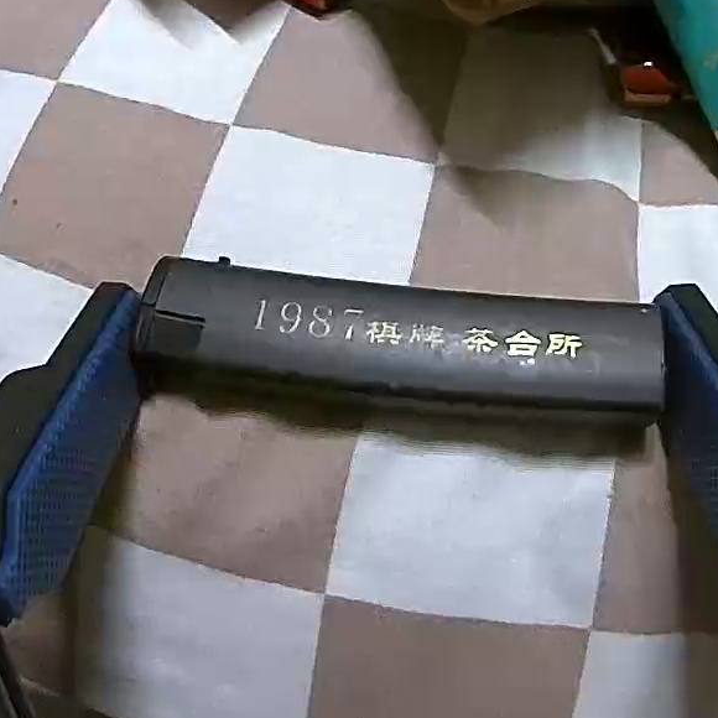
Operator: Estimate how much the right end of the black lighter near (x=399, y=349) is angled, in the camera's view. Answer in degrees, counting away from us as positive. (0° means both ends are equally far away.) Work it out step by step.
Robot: Ends: right (x=669, y=370); left (x=132, y=307)
Axis, left to right (right, down, forward): [0.99, 0.13, -0.09]
Result: -3
